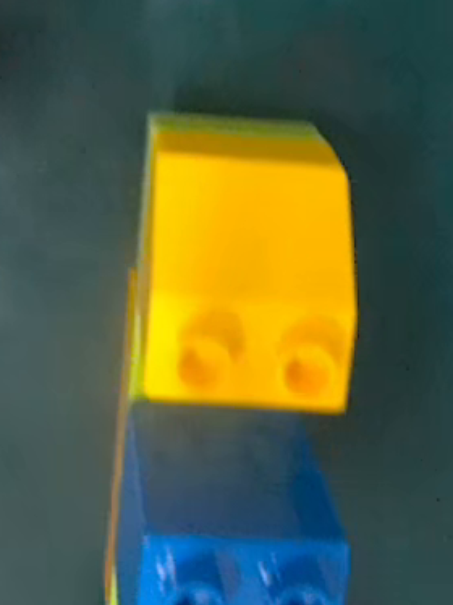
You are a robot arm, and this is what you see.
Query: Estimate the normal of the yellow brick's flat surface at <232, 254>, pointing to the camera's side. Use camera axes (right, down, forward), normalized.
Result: (0.21, -0.06, -0.97)
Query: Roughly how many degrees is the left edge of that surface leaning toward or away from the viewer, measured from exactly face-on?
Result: Toward by 13 degrees.
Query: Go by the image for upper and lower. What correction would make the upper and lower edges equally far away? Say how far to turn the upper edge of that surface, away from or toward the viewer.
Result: Turn it toward the viewer by 6 degrees.
